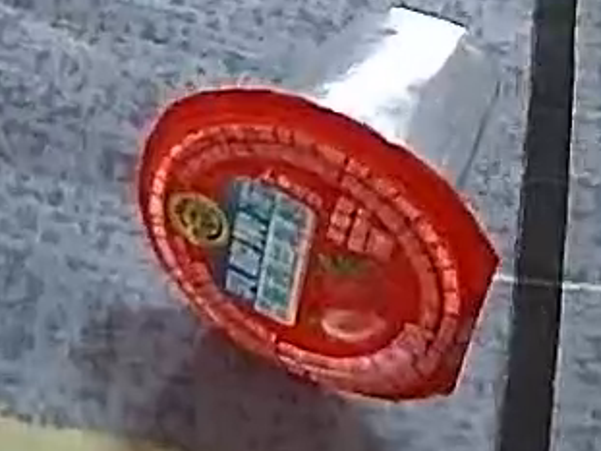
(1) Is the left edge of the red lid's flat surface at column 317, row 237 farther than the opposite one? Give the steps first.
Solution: Normal (right, down, forward): [-0.42, 0.57, -0.70]
Result: yes
